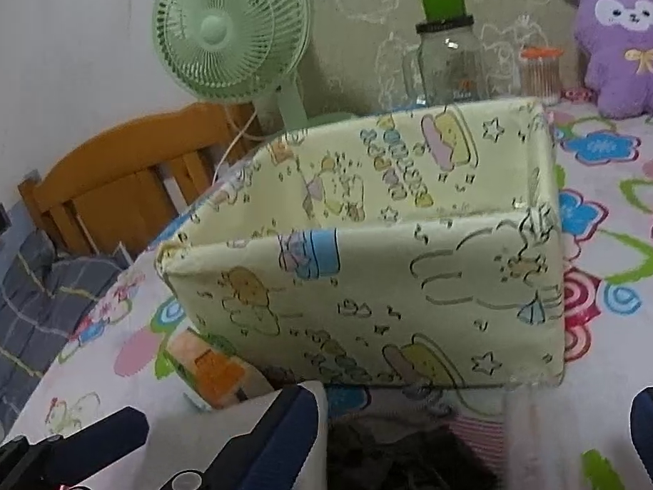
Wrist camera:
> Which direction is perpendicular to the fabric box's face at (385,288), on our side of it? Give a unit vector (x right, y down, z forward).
(-0.33, 0.58, -0.75)
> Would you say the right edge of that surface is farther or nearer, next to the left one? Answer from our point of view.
Nearer.
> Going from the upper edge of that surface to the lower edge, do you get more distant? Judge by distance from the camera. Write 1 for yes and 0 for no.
1
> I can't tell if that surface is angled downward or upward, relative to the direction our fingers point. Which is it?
Downward.
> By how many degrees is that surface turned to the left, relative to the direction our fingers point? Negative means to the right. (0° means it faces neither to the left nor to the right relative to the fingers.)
4
